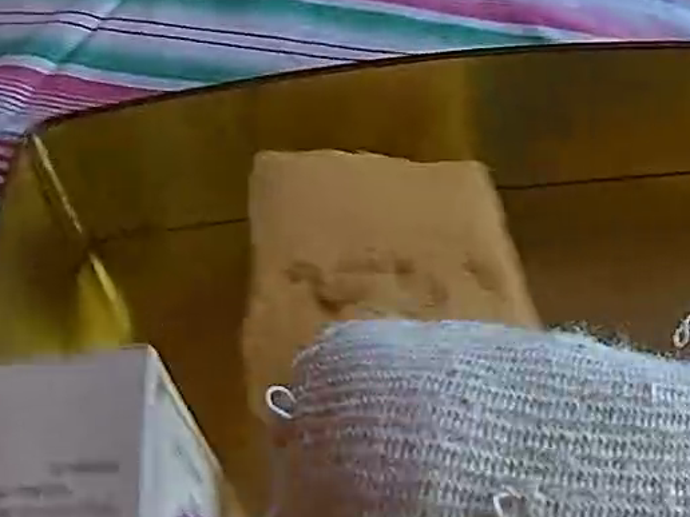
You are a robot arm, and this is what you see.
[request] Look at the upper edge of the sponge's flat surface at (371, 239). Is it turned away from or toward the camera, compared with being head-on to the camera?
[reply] Away from the camera
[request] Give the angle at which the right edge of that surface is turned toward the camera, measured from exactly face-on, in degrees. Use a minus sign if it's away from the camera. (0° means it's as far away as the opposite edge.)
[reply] -6
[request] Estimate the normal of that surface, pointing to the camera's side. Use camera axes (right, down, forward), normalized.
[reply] (0.06, -0.48, -0.87)
